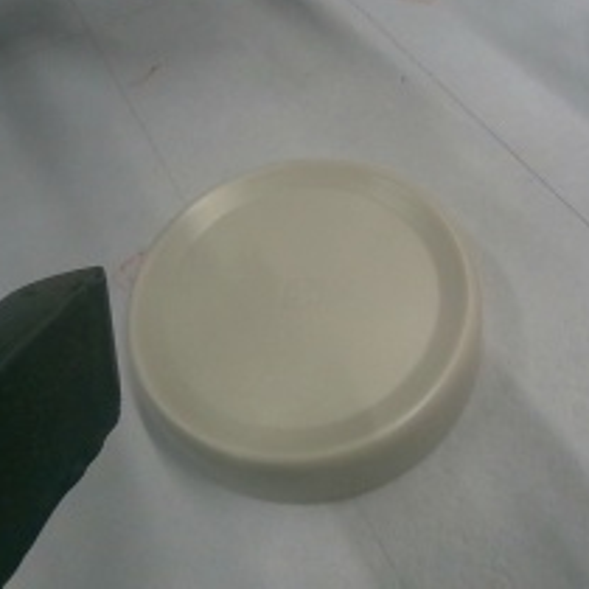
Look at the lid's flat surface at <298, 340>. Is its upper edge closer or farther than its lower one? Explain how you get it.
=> Normal (right, down, forward): [-0.15, -0.50, -0.85]
Result: Farther.
